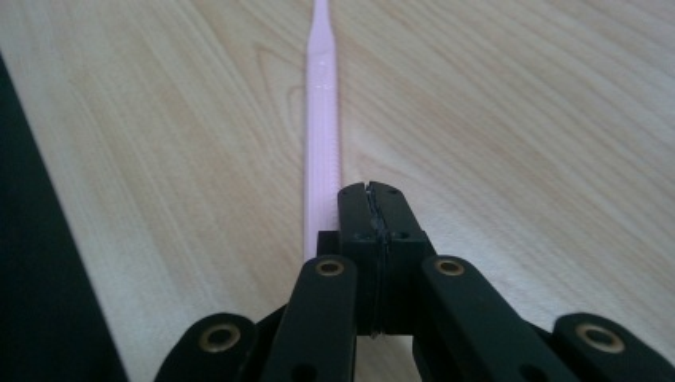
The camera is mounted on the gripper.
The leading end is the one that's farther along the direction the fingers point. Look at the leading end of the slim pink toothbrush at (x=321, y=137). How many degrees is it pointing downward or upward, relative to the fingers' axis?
49 degrees up
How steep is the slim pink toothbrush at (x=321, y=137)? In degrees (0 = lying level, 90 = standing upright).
1 degree
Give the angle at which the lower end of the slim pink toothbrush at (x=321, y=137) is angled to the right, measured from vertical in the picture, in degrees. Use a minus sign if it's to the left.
0
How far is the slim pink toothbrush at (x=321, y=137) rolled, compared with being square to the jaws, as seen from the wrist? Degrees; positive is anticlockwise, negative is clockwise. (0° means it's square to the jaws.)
1
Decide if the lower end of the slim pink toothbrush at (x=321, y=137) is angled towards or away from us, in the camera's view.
Towards
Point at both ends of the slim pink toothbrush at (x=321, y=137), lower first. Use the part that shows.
(x=321, y=260) and (x=322, y=0)
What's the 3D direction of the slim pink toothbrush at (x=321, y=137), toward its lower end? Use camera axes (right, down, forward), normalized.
(0.02, 0.92, -0.40)
